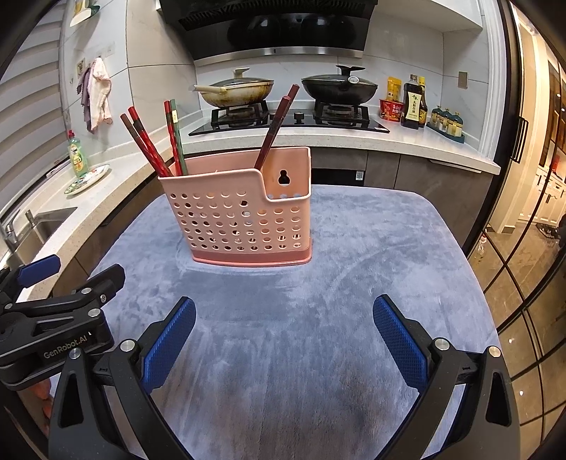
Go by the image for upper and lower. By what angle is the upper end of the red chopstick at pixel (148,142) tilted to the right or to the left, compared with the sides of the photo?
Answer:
Left by 30 degrees.
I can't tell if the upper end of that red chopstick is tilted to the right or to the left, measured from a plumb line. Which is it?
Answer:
Left.
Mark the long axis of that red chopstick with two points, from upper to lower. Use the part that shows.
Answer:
(129,107) and (169,177)
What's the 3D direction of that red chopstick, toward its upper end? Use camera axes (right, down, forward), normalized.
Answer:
[-0.37, -0.74, -0.56]
